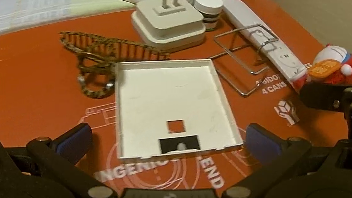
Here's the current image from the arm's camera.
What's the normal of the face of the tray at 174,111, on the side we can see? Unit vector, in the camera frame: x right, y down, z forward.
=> [0.13, -0.60, -0.79]
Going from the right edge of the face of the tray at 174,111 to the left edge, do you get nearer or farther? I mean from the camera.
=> nearer
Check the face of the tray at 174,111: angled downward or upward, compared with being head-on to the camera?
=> up
